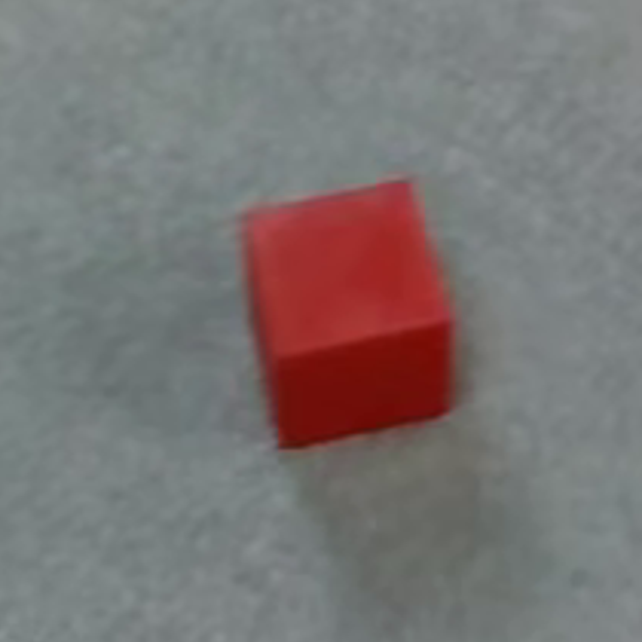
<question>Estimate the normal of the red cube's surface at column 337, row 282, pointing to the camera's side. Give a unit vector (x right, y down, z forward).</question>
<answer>[-0.04, -0.56, -0.82]</answer>
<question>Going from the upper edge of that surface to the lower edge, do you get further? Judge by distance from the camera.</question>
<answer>No.</answer>
